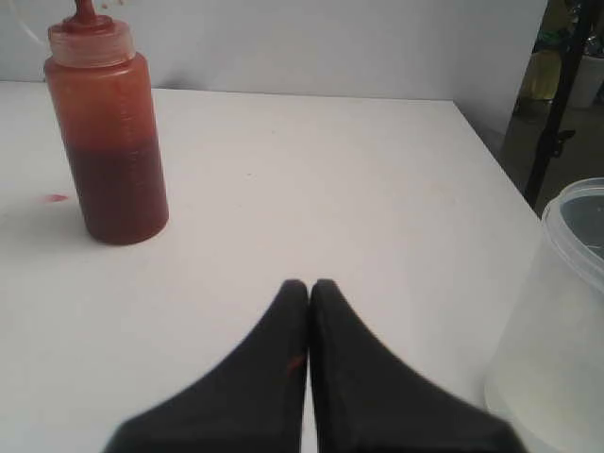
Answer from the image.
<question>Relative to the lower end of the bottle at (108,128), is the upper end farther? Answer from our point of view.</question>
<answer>no</answer>
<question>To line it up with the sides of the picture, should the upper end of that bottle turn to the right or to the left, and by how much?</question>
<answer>turn it 10 degrees to the right</answer>
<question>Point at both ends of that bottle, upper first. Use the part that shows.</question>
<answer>(85,0) and (129,243)</answer>
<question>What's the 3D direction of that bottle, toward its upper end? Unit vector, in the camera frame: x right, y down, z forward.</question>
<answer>(0.07, -0.81, -0.58)</answer>
